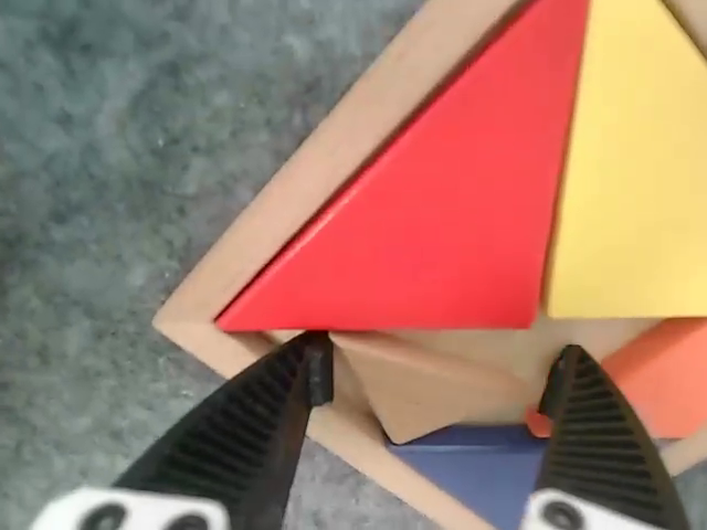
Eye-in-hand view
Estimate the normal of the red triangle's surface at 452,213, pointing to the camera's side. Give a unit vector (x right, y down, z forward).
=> [-0.03, 0.44, -0.90]
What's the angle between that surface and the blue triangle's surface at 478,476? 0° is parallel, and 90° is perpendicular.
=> 5 degrees
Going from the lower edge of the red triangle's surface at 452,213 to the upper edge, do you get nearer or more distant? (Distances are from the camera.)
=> Nearer
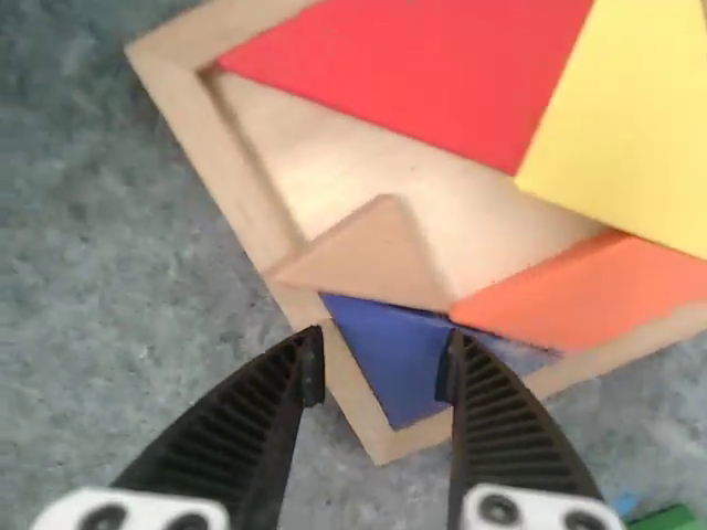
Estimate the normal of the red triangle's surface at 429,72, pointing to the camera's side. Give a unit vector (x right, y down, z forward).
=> [0.05, 0.35, -0.94]
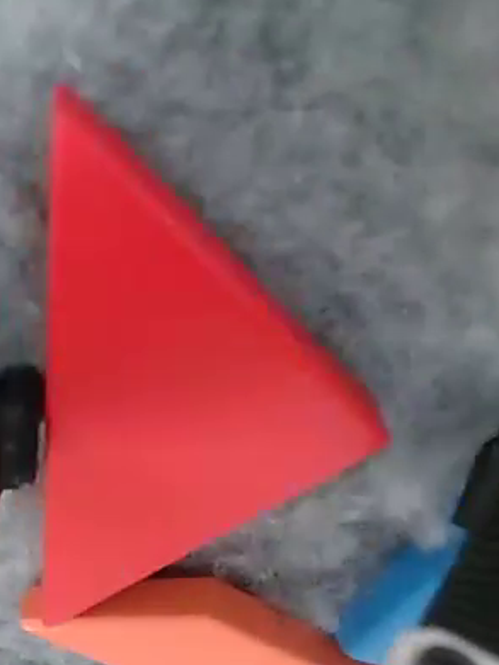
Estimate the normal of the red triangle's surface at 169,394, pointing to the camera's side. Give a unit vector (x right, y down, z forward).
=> [0.06, 0.56, -0.83]
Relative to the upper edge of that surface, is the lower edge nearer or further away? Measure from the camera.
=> Further away
